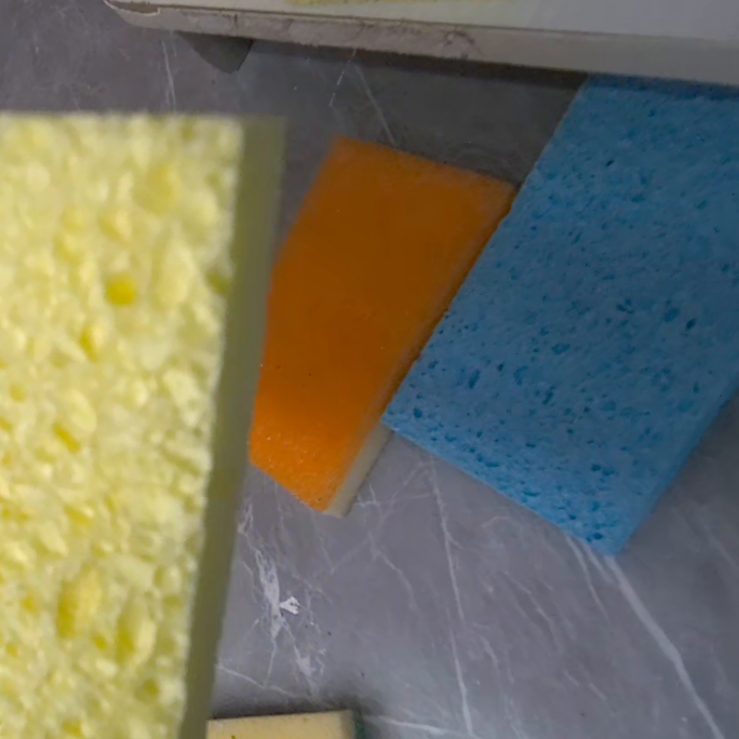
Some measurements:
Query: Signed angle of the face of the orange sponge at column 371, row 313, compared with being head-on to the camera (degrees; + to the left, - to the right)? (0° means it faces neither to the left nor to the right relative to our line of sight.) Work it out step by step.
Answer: Normal (right, down, forward): x=-0.37, y=-0.26, z=-0.89
Result: 23
